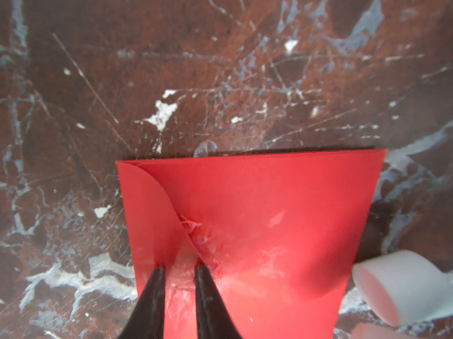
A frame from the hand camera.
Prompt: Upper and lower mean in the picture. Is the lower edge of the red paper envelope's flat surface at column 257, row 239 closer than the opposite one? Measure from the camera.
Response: No.

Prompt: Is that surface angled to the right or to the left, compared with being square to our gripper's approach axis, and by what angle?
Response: 1° to the right.

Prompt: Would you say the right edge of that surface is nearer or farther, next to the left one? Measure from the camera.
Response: Farther.

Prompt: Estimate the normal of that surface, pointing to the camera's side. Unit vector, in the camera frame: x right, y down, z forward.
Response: [0.23, 0.30, -0.92]

